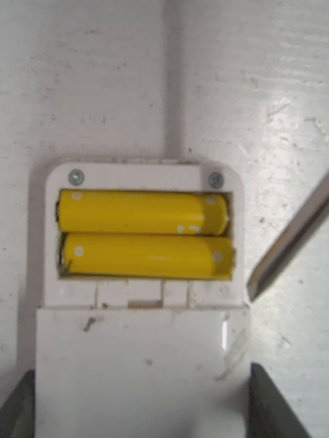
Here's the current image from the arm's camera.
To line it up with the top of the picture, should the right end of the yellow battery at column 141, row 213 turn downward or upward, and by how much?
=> turn it 3° upward
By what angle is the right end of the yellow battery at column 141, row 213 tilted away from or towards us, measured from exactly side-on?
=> 2° away from us
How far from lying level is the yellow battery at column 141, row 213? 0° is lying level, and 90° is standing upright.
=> 4°
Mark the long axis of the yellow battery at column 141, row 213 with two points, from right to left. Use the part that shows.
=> column 228, row 217 and column 58, row 209
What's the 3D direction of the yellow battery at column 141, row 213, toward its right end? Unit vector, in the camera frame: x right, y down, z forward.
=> x=1.00, y=0.03, z=0.09
